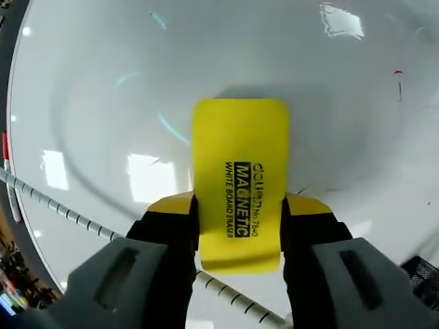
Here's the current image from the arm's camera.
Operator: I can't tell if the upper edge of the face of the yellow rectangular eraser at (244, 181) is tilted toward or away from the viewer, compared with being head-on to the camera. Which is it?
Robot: toward
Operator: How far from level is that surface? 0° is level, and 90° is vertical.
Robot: 1°
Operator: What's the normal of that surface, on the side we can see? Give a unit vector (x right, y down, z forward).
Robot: [-0.08, 0.19, -0.98]
